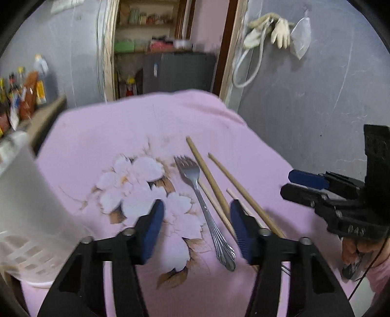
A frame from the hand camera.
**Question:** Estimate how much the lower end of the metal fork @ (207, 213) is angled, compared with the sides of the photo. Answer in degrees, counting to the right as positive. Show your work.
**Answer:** Ends: lower (232, 271); upper (182, 153)
Result: 23

